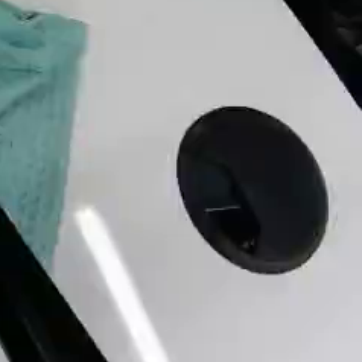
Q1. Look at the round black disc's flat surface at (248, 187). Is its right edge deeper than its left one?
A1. yes

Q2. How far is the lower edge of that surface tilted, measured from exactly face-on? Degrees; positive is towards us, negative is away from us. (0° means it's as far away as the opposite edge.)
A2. 3

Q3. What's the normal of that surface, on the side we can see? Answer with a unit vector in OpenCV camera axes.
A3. [0.60, -0.03, -0.80]

